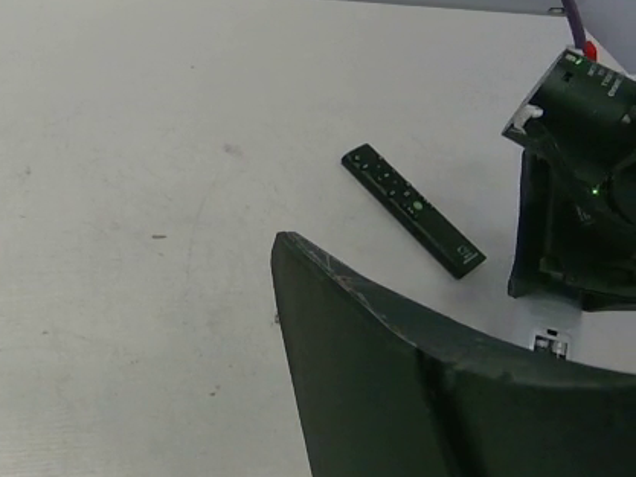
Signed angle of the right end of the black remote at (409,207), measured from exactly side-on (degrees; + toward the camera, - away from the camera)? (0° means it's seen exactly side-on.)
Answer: 7
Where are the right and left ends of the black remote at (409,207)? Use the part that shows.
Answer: (472,269) and (351,150)
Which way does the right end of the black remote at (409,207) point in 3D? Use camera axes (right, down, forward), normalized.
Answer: x=0.65, y=0.74, z=-0.18
